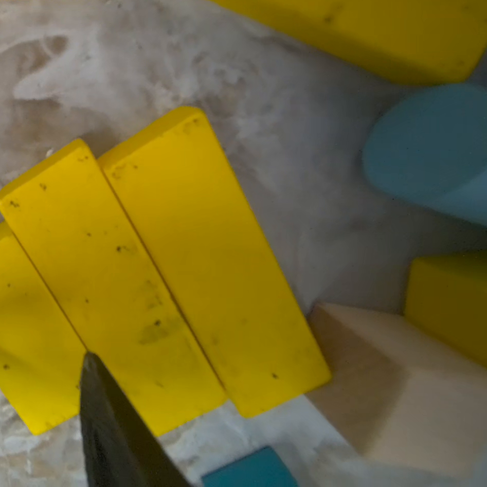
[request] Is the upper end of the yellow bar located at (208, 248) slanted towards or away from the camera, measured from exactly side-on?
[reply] Towards
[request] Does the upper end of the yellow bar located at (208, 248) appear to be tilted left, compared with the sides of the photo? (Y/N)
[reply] Y
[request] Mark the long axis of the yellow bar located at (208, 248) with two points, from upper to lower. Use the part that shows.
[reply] (148, 124) and (287, 410)
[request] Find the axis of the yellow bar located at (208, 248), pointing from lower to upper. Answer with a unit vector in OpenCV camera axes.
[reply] x=-0.29, y=-0.77, z=-0.56
